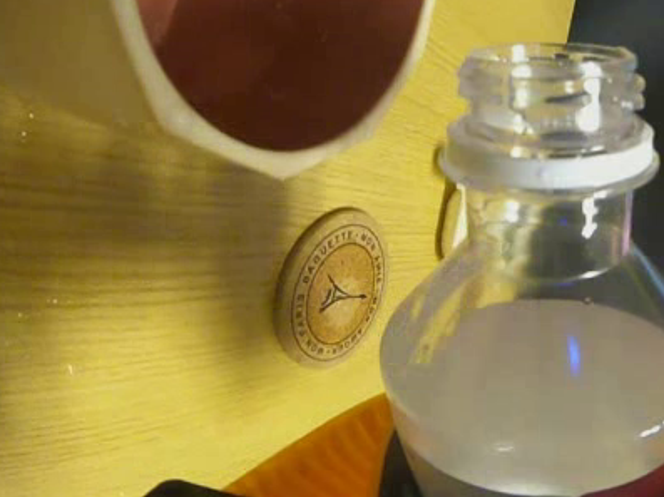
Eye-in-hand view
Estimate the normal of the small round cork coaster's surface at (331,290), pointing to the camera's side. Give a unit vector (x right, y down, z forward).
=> x=0.77, y=0.18, z=-0.61
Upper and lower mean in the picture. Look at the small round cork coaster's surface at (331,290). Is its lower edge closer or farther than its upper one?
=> farther
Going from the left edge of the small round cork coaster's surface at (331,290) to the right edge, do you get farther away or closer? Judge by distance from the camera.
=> farther away
